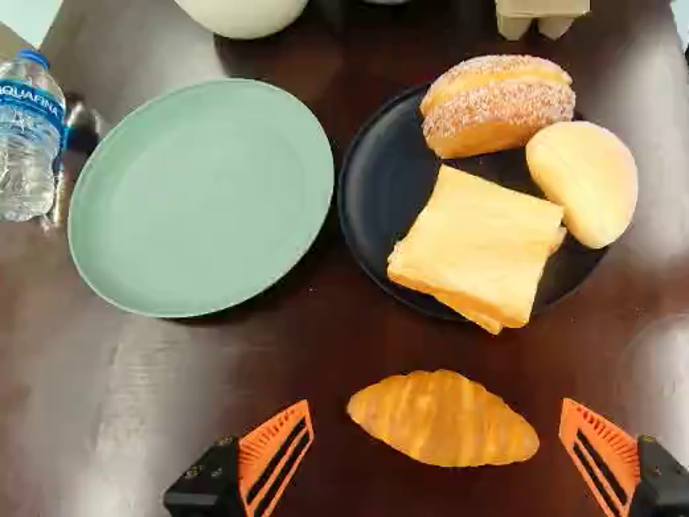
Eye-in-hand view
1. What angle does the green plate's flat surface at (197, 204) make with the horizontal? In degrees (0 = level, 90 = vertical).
1 degree.
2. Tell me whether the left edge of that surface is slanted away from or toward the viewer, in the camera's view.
Away.
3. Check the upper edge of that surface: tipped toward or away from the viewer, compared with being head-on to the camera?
Away.
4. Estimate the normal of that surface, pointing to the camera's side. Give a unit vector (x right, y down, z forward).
x=-0.29, y=-0.40, z=-0.87
